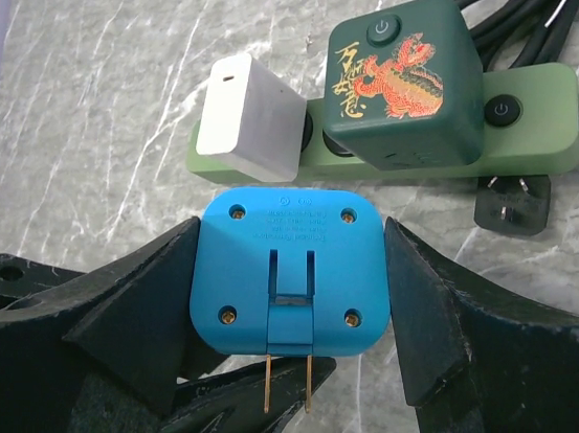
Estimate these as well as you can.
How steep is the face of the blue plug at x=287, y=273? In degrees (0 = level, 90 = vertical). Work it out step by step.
Normal (right, down, forward): [-0.01, -0.36, -0.93]
Up: [-0.55, -0.02, -0.84]
Result: 38 deg
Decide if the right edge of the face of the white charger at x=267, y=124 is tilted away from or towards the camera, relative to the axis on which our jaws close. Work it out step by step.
Normal (right, down, forward): [0.81, 0.05, -0.59]
Line between the fingertips: [1.00, 0.00, -0.05]
Result: Away from the camera
